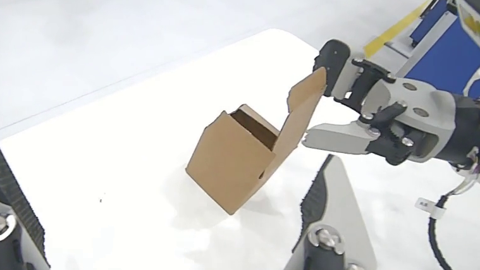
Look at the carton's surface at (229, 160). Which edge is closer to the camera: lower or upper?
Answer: upper
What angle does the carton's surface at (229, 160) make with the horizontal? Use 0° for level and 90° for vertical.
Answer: 88°
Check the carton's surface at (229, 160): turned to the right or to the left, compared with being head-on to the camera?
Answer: left
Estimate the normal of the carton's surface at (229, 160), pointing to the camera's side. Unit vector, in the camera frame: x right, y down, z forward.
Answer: (-0.53, 0.39, -0.75)
